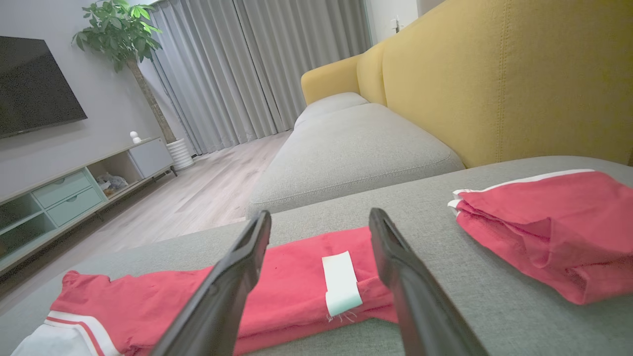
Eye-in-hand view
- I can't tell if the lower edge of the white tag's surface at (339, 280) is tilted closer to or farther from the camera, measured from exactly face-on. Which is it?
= Closer
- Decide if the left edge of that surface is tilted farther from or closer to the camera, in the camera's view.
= Farther
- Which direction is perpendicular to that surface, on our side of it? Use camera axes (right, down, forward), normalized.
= [-0.34, -0.89, -0.29]
